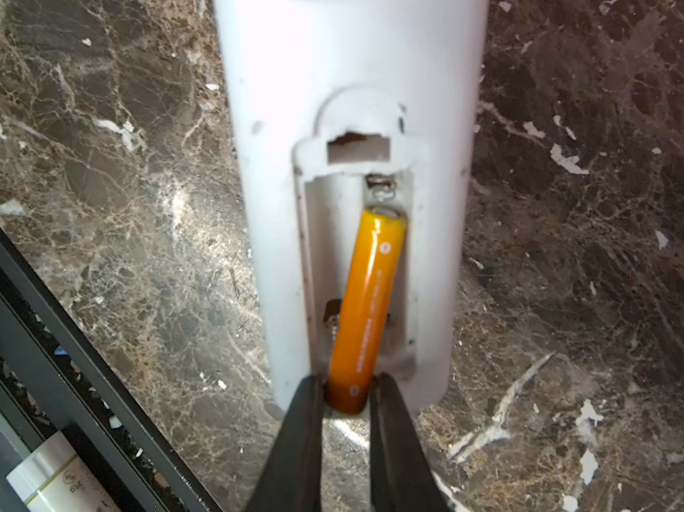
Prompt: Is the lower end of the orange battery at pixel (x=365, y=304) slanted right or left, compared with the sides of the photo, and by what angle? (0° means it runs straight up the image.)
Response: 13 deg left

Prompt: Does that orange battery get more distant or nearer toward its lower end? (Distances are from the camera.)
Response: more distant

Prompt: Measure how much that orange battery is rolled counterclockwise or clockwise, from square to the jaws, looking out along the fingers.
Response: 13 deg clockwise

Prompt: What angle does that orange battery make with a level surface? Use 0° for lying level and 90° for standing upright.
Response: 9 deg

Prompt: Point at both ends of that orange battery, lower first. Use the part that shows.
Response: (x=340, y=411) and (x=387, y=209)

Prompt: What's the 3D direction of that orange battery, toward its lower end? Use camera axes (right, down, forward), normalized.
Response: [-0.22, 0.91, 0.35]

